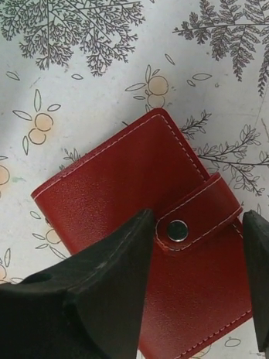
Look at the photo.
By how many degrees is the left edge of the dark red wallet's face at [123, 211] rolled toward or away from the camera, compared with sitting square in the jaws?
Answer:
0 degrees.
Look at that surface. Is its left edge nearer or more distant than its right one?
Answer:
More distant.
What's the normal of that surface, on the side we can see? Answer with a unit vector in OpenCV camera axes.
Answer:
[-0.19, 0.05, -0.98]
